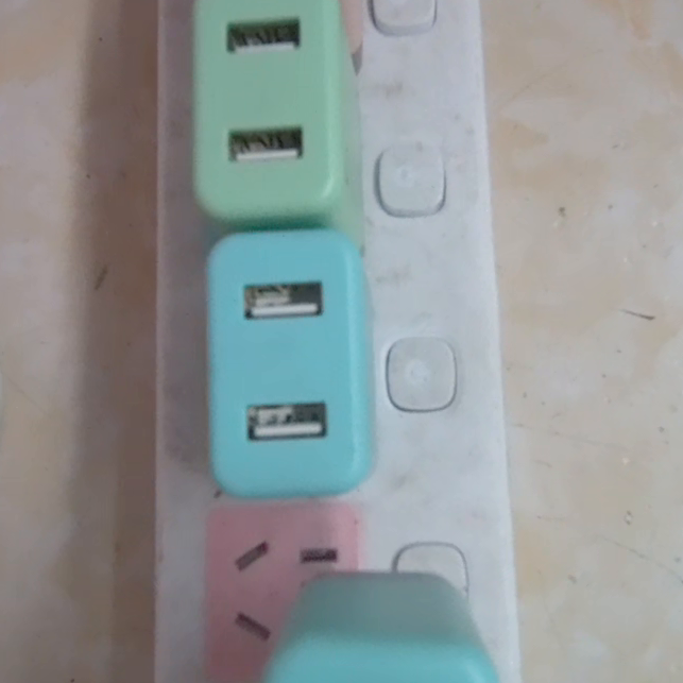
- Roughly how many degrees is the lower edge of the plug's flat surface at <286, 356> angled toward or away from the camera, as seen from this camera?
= Toward by 6°.
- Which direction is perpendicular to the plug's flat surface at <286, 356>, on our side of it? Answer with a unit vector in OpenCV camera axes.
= [-0.04, -0.12, -0.99]
